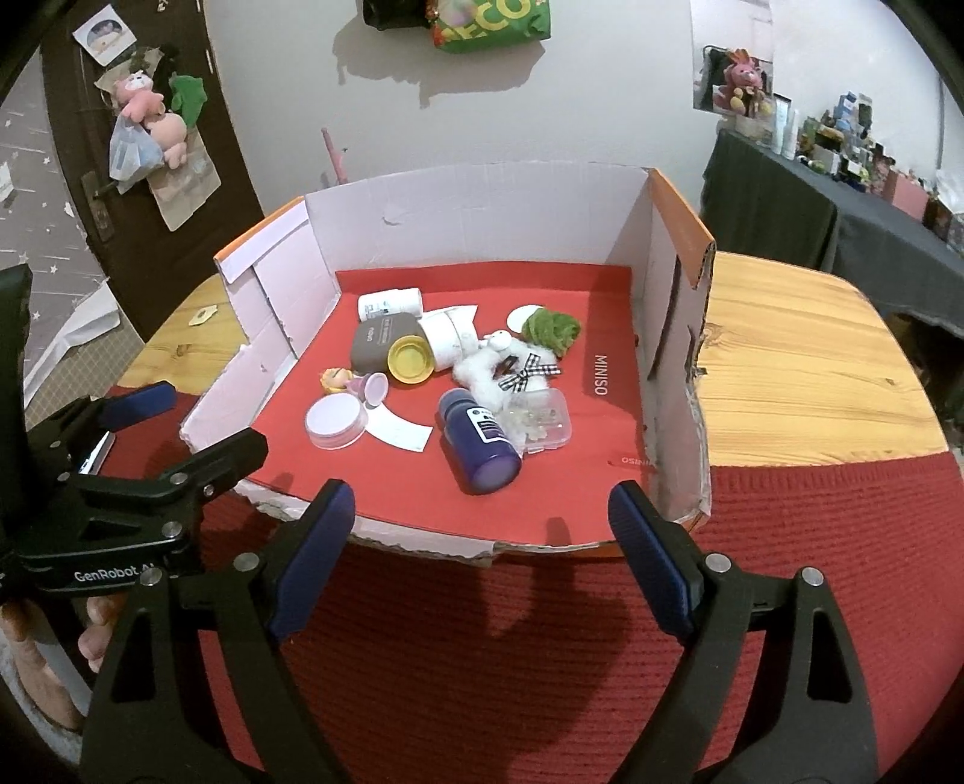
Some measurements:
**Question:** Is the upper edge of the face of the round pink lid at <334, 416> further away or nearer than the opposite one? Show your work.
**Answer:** Normal (right, down, forward): (-0.08, -0.69, -0.72)
Result: Further away

